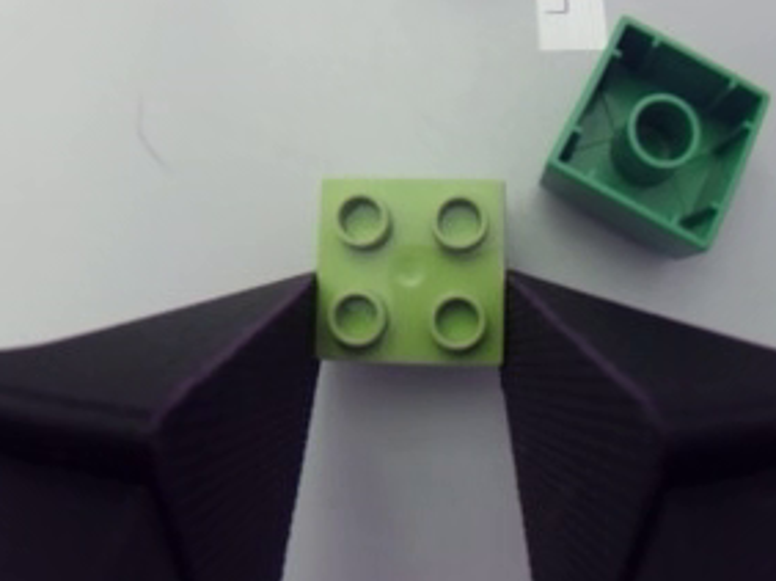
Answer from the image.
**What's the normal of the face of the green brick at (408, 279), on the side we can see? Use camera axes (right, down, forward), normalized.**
x=-0.10, y=0.03, z=-0.99

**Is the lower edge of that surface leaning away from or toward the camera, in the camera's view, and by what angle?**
0°

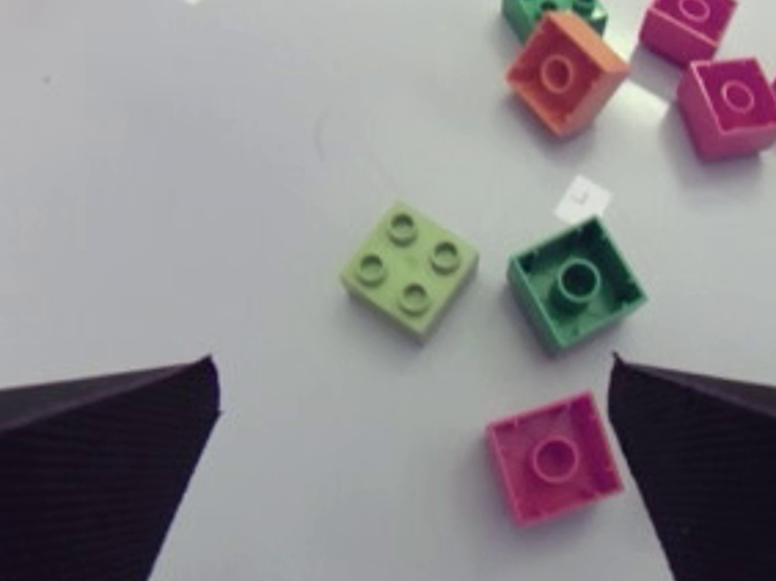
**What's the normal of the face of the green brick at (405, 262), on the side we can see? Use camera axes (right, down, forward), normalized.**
x=-0.08, y=-0.28, z=-0.96

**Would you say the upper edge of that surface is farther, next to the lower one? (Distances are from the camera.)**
yes

